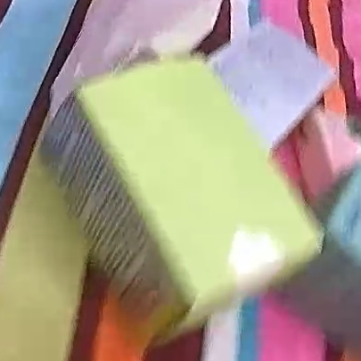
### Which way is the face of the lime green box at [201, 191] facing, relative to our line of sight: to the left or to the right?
right

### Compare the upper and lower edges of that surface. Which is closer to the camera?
lower

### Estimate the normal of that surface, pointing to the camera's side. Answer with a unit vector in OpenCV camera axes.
(0.37, -0.53, -0.76)

